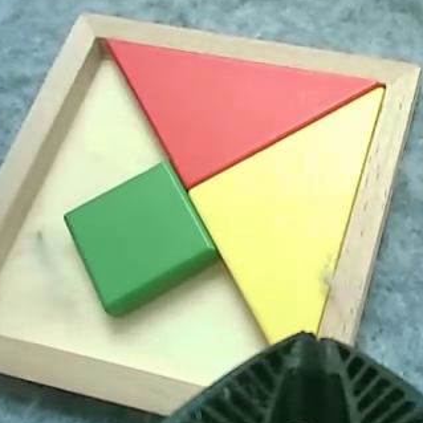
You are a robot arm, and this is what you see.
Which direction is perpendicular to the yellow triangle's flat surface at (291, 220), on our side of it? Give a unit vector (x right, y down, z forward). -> x=-0.28, y=-0.41, z=-0.87
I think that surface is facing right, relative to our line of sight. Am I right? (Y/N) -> N
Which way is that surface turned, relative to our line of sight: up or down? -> Up.
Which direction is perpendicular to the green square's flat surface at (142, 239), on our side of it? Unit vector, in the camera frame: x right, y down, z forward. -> x=-0.29, y=-0.41, z=-0.86
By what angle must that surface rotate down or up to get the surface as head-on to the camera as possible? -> Turn it down by 24 degrees.
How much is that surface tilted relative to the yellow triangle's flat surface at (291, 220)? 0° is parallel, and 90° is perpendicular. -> 1 degree.
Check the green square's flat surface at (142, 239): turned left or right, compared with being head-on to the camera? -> Left.
